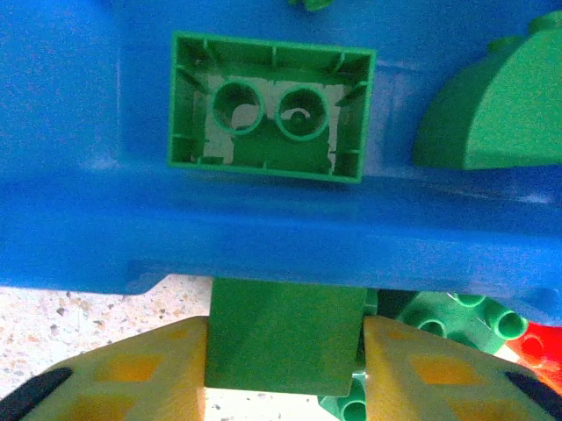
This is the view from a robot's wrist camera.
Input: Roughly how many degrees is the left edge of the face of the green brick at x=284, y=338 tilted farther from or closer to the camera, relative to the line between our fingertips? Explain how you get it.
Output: Normal (right, down, forward): [0.01, 0.14, -0.99]
Line between the fingertips: [1.00, 0.00, -0.02]
Result: 2° closer to the camera
